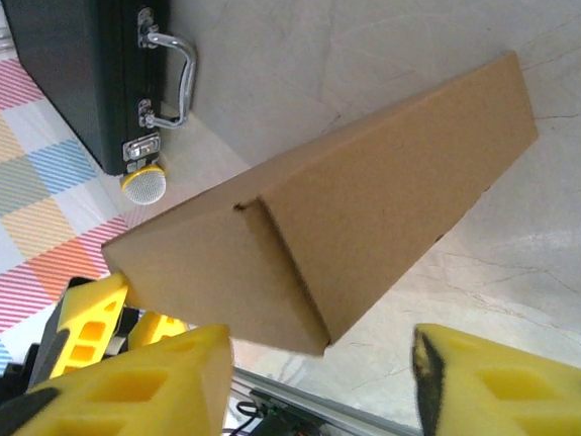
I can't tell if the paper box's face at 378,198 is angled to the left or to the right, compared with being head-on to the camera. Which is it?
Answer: to the right
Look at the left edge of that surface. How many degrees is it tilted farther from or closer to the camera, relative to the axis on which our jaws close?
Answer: 37° closer to the camera
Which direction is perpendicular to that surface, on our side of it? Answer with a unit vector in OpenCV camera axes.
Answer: (0.55, -0.06, -0.84)
